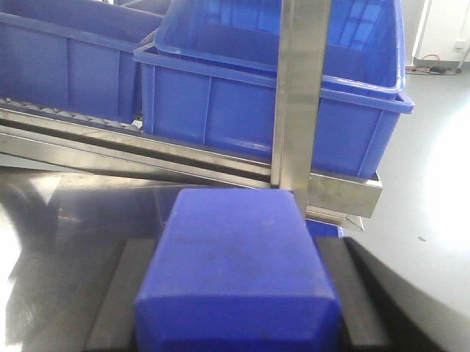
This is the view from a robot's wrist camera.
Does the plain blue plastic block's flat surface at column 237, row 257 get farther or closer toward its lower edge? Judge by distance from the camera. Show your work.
Normal (right, down, forward): (-0.01, -0.92, -0.39)
Result: Closer
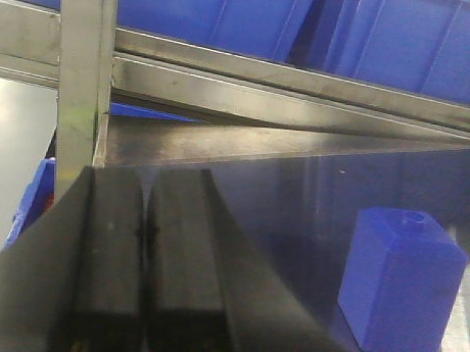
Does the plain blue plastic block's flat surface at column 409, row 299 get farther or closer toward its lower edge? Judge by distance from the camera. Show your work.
Normal (right, down, forward): (0.11, 0.45, -0.89)
Result: Farther
